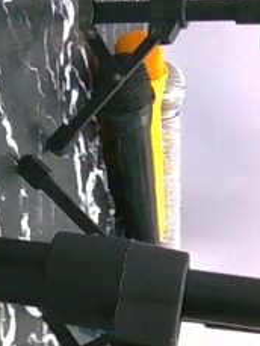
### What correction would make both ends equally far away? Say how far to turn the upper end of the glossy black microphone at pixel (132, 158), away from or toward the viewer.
turn it away from the viewer by 44 degrees

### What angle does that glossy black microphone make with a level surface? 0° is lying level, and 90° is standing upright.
6 degrees

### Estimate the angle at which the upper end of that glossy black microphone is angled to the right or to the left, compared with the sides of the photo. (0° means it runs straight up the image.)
left by 4 degrees

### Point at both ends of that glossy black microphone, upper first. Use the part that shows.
(125, 65) and (138, 245)

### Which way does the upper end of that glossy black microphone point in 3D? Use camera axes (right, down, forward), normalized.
[-0.06, -0.72, -0.69]

